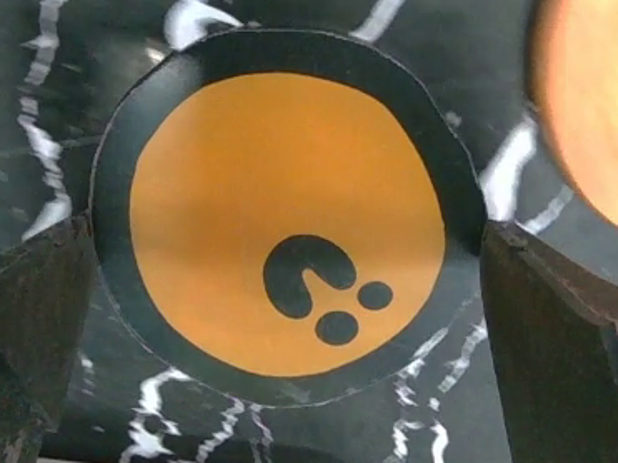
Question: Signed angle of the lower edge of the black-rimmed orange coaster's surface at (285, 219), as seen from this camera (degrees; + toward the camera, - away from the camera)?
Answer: -30

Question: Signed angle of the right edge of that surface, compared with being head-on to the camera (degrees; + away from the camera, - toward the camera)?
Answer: -3

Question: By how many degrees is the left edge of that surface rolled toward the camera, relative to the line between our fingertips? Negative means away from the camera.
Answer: -1

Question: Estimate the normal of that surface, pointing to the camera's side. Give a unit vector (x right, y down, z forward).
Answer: (-0.02, 0.51, -0.86)

